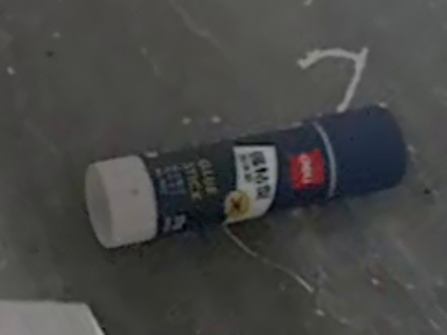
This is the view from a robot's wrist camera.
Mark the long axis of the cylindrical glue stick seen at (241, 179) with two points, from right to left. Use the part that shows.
(404, 143) and (88, 212)

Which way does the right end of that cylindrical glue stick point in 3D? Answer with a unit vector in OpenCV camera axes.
(0.91, -0.20, 0.36)

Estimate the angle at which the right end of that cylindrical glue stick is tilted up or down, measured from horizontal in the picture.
up by 12 degrees

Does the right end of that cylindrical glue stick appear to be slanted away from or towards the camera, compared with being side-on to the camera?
away from the camera

